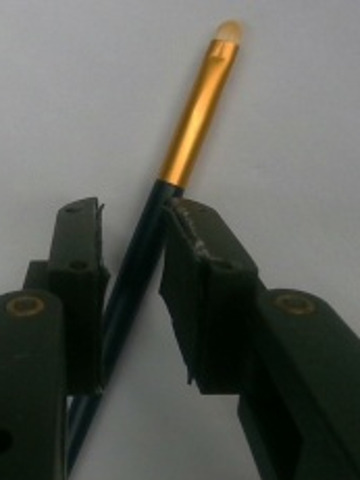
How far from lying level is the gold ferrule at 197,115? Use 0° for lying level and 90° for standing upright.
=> 3 deg
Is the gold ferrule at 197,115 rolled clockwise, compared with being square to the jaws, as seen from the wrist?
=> Yes
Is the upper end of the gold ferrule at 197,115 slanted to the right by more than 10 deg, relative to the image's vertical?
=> Yes
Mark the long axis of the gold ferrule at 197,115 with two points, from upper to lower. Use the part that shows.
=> 226,40 and 170,183
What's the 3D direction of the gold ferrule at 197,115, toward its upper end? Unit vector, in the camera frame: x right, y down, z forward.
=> [0.37, -0.93, 0.02]
